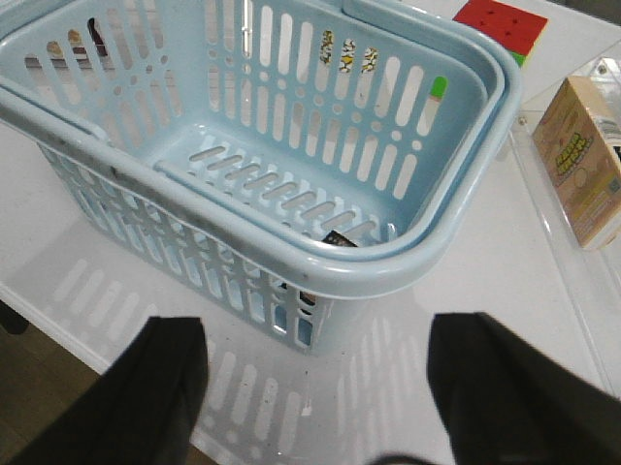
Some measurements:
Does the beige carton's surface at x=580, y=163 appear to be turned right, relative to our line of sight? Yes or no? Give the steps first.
Normal (right, down, forward): [-1.00, -0.04, -0.09]
Result: no

